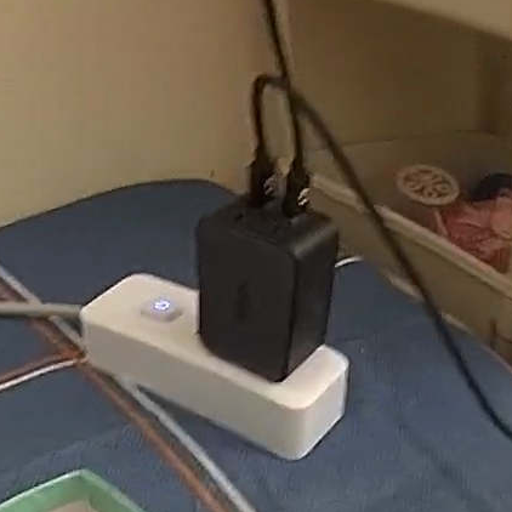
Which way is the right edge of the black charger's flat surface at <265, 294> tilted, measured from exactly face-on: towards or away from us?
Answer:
towards
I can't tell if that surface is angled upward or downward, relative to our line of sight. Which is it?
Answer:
down
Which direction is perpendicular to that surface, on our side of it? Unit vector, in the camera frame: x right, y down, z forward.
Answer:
(-0.44, 0.42, -0.79)
